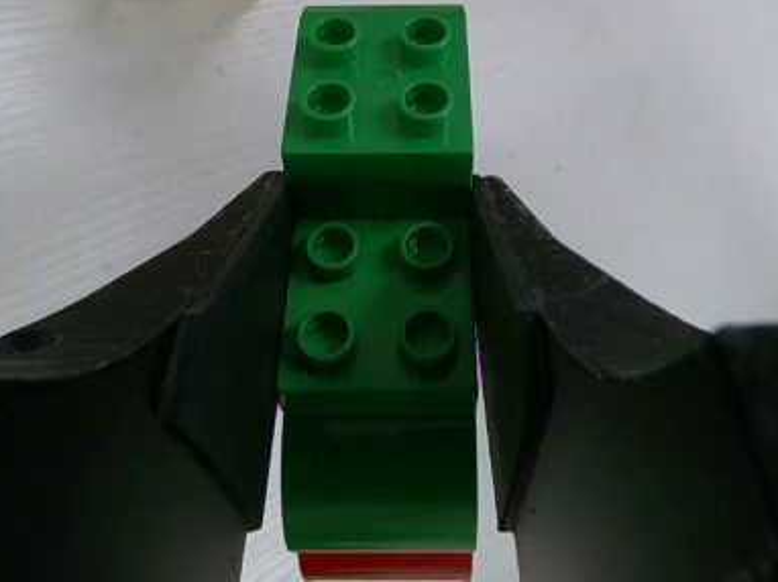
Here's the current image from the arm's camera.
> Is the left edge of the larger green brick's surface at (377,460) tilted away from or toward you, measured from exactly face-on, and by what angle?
2° away
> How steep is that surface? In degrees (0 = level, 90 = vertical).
36°
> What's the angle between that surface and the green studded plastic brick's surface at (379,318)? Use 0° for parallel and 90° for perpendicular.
30°
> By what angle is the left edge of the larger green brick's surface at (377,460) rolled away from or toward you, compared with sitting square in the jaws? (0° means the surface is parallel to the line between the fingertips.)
1° toward
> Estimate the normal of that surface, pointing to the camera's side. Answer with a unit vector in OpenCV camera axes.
[-0.02, 0.07, -1.00]
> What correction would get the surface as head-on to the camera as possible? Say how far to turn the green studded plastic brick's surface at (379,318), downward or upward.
turn it 25° down
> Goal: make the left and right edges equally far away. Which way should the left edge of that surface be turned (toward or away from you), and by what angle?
turn it 1° toward me
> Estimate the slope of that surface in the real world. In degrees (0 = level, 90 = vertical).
41°
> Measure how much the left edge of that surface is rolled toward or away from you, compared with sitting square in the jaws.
2° toward
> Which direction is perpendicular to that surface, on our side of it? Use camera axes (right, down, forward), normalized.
[0.00, -0.44, -0.90]
